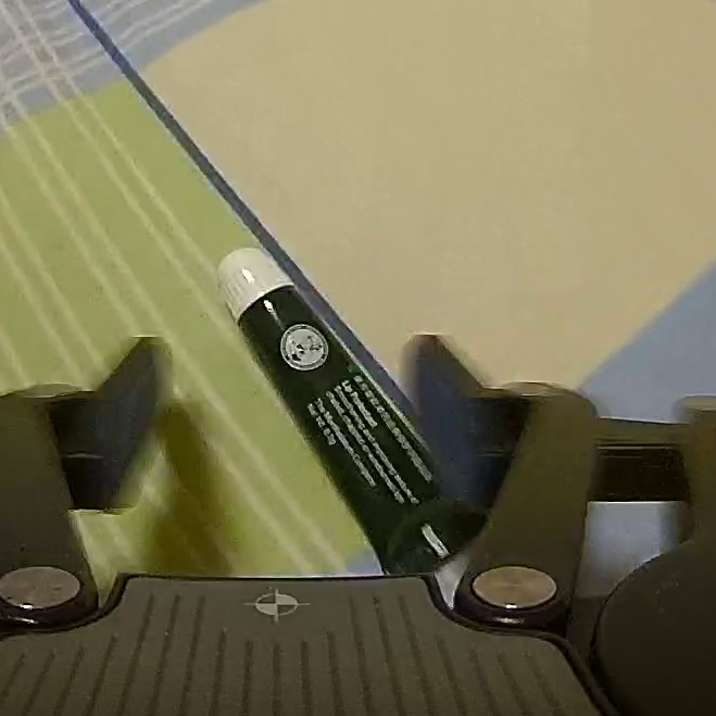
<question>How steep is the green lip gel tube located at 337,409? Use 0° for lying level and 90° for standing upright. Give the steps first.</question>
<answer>Ends: lower 443,563; upper 233,252
Axis, upper to lower (right, down, forward): [0.56, 0.82, -0.15]
Up: [0.05, -0.36, -0.93]
Result: 7 degrees</answer>
